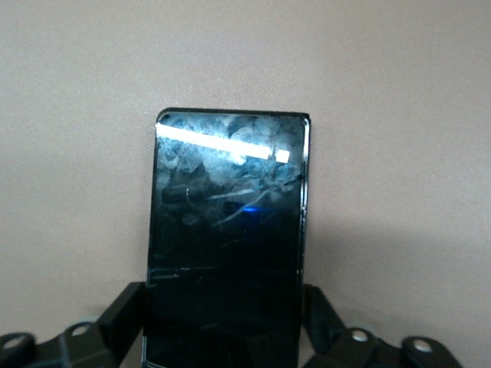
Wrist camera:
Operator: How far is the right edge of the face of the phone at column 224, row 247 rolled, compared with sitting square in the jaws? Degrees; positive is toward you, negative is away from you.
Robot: 4
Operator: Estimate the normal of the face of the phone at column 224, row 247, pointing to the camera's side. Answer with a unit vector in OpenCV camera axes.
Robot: [-0.07, -0.02, -1.00]
